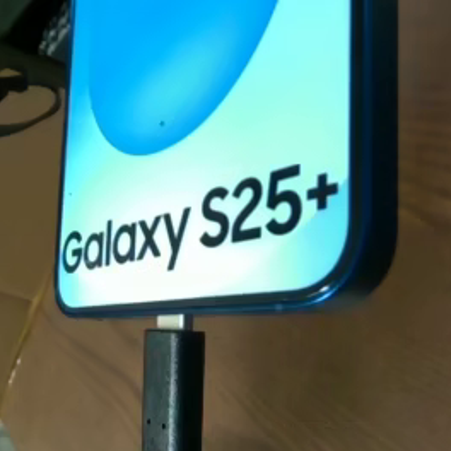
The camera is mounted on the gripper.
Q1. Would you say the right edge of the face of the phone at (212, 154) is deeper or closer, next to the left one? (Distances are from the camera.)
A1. Closer.

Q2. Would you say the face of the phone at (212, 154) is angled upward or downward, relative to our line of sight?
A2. Up.

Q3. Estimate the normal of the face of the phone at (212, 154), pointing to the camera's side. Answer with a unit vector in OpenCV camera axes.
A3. x=-0.64, y=-0.20, z=-0.74

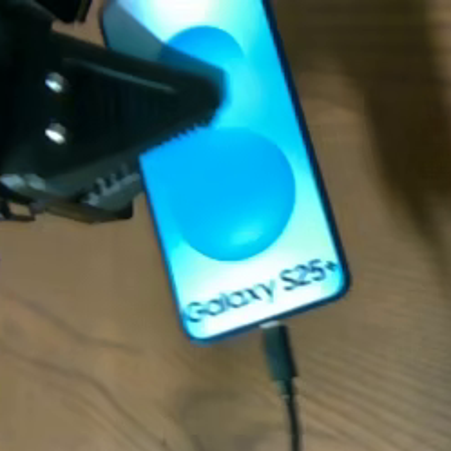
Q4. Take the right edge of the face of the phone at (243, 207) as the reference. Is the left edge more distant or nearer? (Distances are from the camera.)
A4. More distant.

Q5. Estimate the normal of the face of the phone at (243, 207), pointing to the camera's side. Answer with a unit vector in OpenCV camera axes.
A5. x=-0.43, y=-0.13, z=-0.89

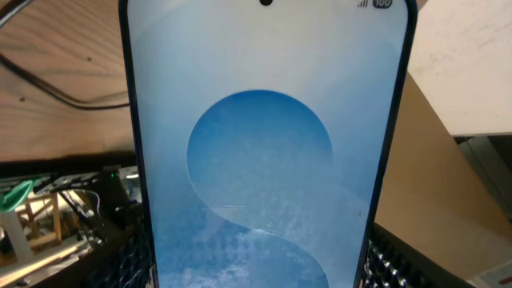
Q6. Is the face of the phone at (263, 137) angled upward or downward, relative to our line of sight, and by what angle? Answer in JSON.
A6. {"direction": "down", "degrees": 18}

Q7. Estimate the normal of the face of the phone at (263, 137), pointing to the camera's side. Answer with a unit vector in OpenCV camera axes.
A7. x=-0.06, y=0.33, z=-0.94

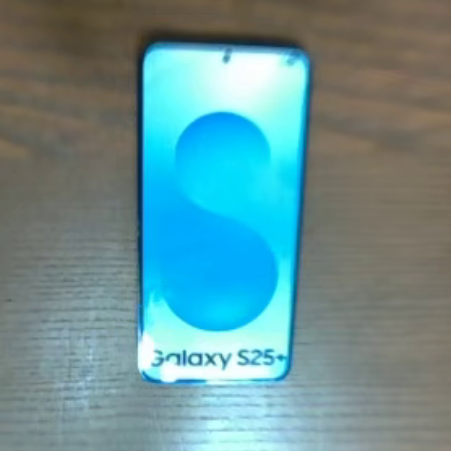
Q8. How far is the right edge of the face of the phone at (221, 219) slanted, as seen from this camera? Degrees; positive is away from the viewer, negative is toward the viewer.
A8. 5

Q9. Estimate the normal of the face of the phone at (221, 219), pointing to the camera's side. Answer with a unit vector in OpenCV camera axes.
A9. x=0.10, y=0.18, z=-0.98

